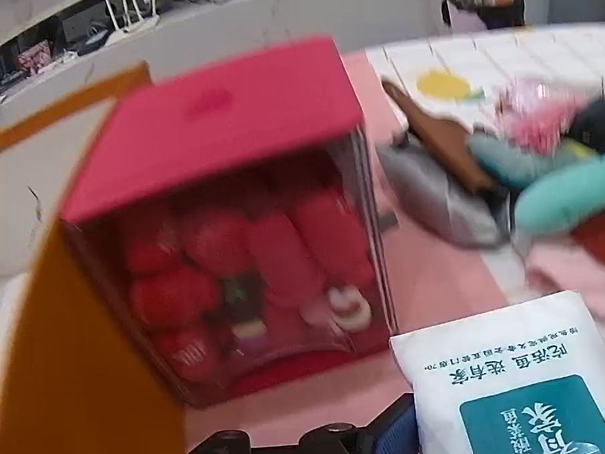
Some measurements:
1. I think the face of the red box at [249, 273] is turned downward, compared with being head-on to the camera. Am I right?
yes
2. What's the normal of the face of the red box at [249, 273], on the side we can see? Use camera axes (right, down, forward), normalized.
(0.08, 0.51, -0.86)
